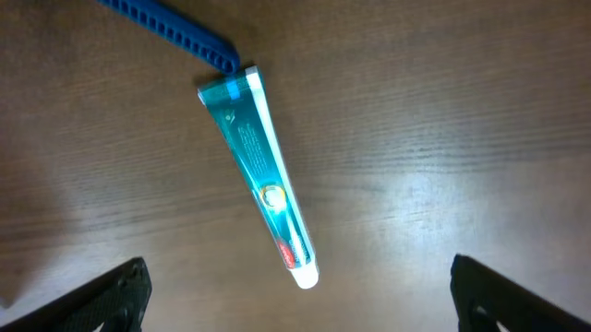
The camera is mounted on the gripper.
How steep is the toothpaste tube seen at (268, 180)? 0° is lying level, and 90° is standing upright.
5°
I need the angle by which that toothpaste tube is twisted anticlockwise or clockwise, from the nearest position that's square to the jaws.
Anticlockwise by 19°
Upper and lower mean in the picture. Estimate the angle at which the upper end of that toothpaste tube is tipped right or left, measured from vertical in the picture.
Left by 22°
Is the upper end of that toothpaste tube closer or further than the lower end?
Closer
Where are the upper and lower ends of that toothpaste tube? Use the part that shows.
(226, 75) and (311, 287)
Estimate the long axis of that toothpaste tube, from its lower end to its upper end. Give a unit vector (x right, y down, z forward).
(-0.32, -0.89, -0.34)
